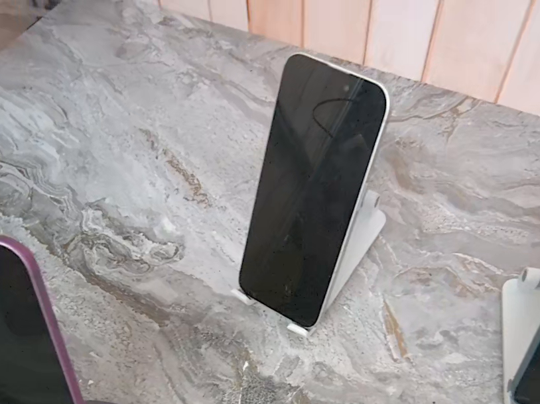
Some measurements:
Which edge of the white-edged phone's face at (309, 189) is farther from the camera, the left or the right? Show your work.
Normal (right, down, forward): (-0.50, 0.08, -0.86)
Result: the left edge
